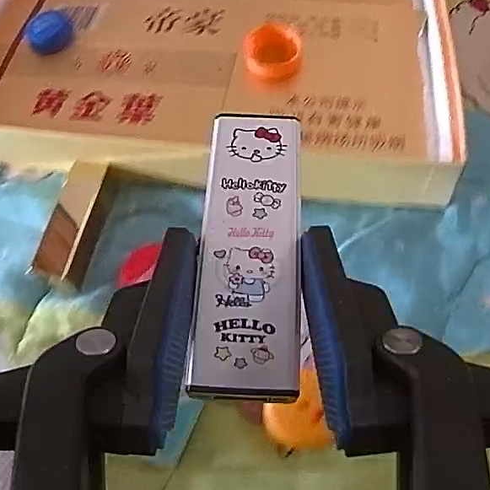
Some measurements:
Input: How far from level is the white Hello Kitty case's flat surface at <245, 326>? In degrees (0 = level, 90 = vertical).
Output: 13°.
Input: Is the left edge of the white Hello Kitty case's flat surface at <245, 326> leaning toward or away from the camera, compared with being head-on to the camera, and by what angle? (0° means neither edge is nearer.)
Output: Toward by 1°.
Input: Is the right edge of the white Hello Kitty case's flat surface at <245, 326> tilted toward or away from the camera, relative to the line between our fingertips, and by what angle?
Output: Away by 1°.
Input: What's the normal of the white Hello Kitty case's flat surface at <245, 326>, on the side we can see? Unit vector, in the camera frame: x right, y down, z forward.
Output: (0.01, -0.29, -0.96)
